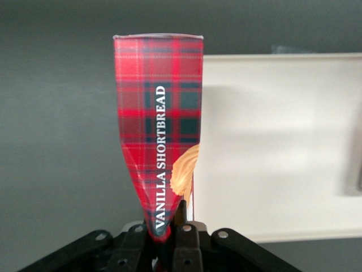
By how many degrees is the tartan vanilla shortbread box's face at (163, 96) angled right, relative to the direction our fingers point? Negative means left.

-1

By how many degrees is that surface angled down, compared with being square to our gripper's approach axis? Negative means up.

1

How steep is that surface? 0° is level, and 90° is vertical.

5°

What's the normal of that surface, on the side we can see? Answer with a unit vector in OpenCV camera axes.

x=-0.01, y=0.17, z=-0.99

